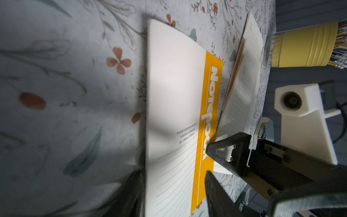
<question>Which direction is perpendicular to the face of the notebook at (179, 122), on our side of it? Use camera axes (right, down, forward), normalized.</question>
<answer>x=0.75, y=0.14, z=-0.65</answer>
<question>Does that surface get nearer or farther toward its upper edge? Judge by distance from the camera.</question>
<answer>nearer</answer>
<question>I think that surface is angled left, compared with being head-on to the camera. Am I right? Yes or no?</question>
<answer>no</answer>
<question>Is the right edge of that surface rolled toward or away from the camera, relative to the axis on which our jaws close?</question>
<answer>away</answer>
